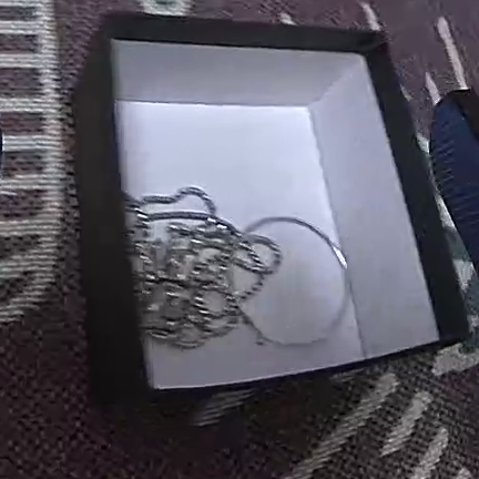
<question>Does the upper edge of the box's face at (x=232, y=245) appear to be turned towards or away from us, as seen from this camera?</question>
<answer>Away</answer>
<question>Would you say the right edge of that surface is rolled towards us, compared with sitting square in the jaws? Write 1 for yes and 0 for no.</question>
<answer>0</answer>
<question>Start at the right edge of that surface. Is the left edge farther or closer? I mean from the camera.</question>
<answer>Closer</answer>
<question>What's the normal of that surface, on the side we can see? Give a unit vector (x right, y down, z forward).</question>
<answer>x=0.39, y=-0.27, z=-0.88</answer>
